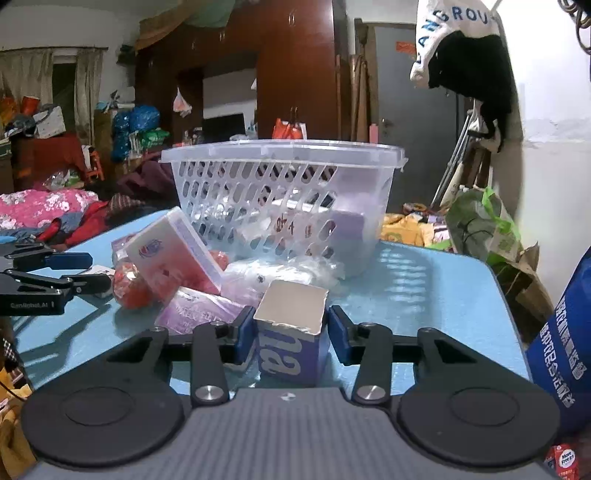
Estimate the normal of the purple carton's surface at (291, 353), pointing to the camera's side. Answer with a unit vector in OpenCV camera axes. [-0.27, 0.42, -0.86]
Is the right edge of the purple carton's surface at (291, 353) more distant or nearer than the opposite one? Nearer
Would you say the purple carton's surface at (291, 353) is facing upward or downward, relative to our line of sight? Downward
